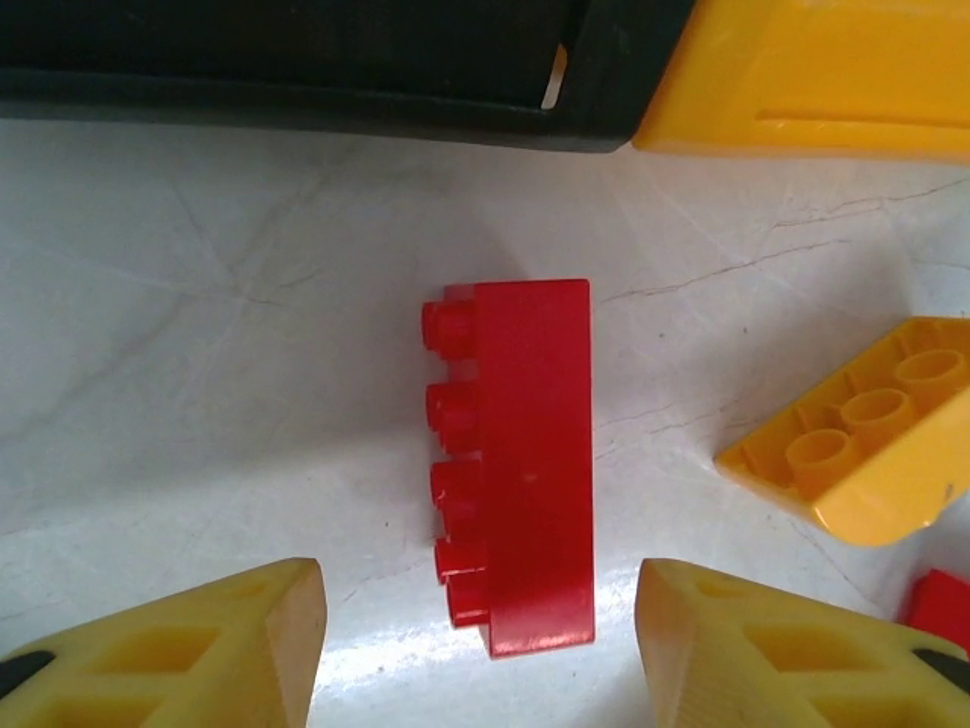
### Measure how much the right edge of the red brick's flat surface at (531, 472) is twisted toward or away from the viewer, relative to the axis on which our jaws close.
8 degrees away

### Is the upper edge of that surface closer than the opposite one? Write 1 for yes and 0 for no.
1

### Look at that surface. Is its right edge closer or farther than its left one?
farther

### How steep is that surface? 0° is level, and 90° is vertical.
4 degrees

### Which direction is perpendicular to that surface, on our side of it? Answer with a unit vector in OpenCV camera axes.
[0.15, 0.13, -0.98]

